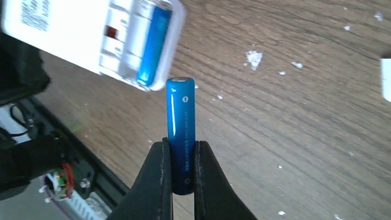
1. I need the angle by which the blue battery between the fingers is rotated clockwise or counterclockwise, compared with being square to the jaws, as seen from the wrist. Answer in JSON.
{"direction": "counterclockwise", "degrees": 3}
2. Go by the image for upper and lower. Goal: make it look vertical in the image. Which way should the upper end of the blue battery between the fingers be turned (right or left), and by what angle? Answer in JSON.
{"turn": "right", "degrees": 3}
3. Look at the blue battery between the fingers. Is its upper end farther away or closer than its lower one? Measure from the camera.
Closer
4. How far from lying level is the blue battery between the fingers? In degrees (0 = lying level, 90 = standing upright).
4 deg
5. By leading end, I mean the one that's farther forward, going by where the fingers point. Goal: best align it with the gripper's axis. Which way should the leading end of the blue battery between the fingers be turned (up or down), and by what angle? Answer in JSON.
{"turn": "down", "degrees": 72}
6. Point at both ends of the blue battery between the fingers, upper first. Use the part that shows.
(177, 77) and (184, 194)
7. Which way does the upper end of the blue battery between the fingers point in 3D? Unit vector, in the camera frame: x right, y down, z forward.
[-0.04, -0.96, -0.29]
